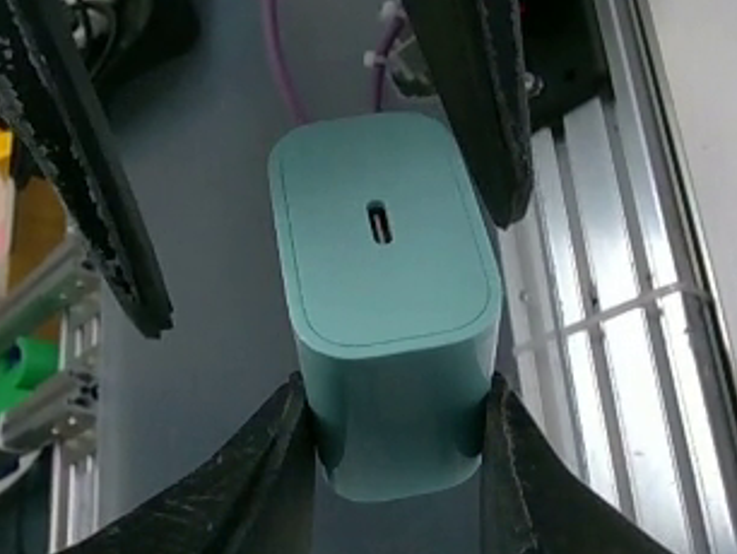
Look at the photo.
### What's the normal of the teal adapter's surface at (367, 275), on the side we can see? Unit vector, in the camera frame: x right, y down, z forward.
x=-0.07, y=-0.60, z=-0.80

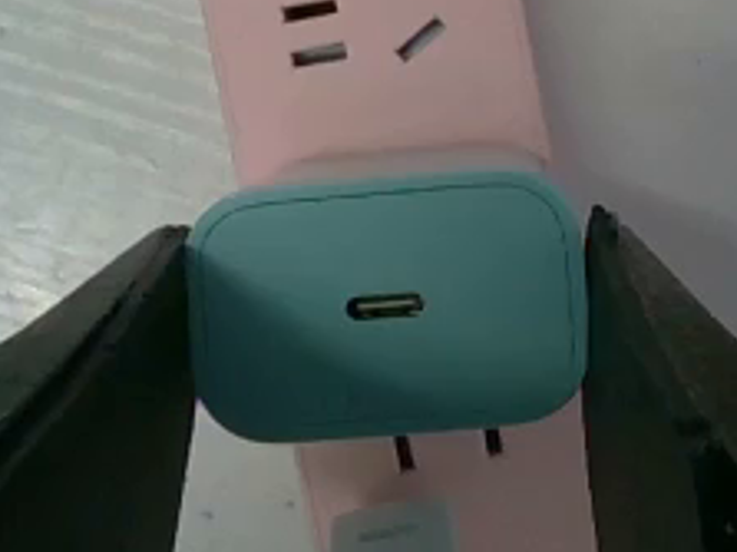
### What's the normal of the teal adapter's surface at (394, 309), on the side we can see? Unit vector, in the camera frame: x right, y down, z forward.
x=-0.08, y=0.28, z=-0.96

